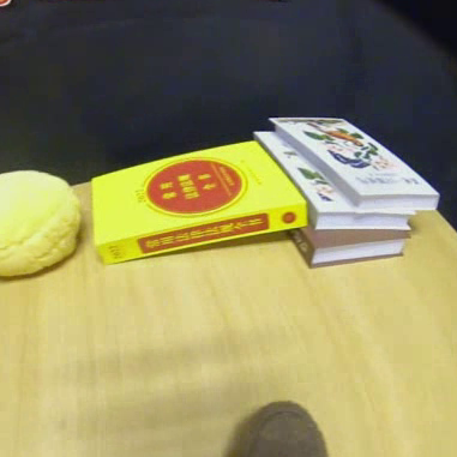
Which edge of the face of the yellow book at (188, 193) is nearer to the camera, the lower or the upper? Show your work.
Normal (right, down, forward): (-0.10, -0.74, -0.67)
Result: Lower.
